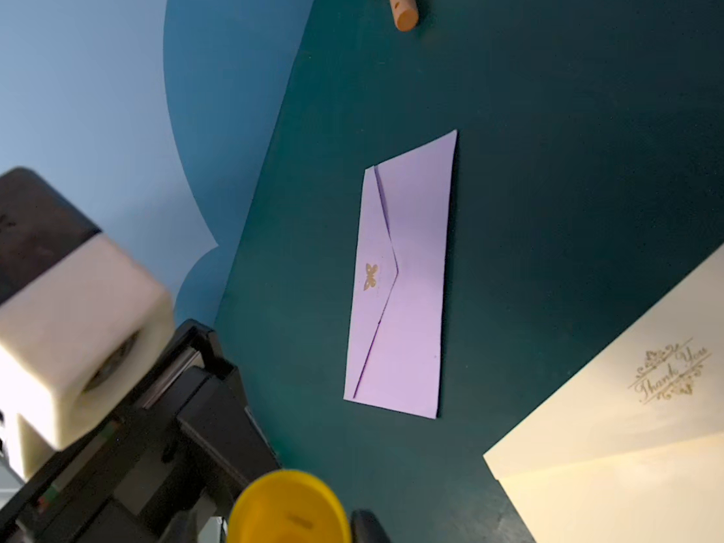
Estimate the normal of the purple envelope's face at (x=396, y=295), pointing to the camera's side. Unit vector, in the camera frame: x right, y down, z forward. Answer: (-0.75, -0.23, -0.62)
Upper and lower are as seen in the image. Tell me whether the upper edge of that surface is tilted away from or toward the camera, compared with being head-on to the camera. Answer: Away.
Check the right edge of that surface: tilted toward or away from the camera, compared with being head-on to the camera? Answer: Toward.
